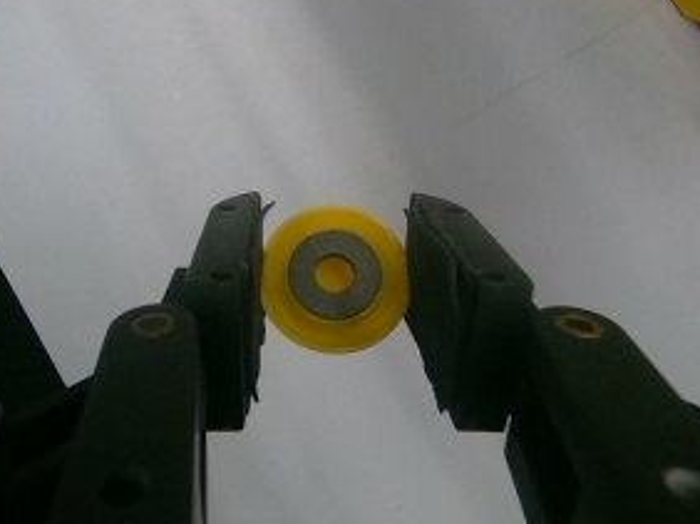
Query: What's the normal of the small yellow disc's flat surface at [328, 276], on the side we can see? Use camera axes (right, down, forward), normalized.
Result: (-0.02, 0.02, -1.00)
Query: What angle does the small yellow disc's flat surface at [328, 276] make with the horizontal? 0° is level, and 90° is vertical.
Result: 4 degrees.
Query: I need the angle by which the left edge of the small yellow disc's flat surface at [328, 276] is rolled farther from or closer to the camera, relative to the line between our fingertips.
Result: 8 degrees farther from the camera.
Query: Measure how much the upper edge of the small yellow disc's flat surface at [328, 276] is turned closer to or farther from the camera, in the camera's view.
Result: 3 degrees closer to the camera.
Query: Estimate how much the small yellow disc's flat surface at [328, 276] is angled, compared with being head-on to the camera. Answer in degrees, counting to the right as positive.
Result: -3
